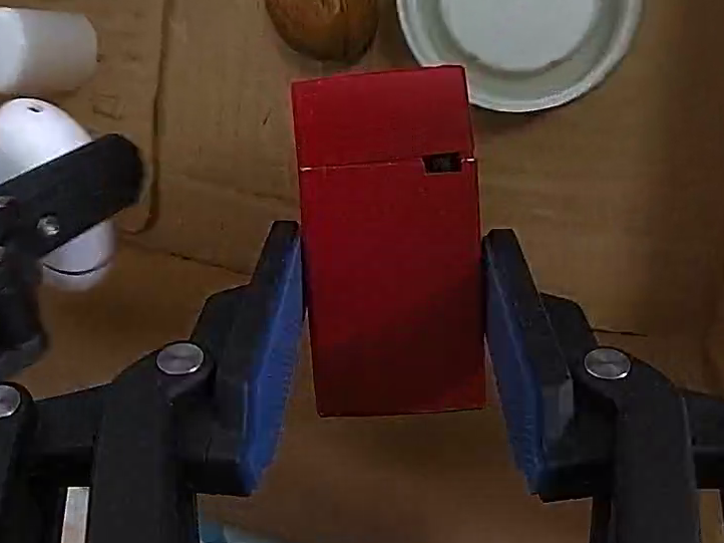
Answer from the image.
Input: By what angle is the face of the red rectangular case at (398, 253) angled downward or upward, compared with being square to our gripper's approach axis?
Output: Up by 18°.
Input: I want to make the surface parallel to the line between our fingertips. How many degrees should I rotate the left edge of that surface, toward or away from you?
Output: Turn it toward me by 3°.
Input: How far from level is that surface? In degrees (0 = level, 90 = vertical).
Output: 15°.
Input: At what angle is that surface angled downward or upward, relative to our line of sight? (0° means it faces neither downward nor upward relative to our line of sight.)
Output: Down by 12°.
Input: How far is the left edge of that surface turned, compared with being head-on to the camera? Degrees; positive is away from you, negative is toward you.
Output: 2
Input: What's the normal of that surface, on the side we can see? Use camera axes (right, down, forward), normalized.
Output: x=-0.10, y=0.24, z=-0.97
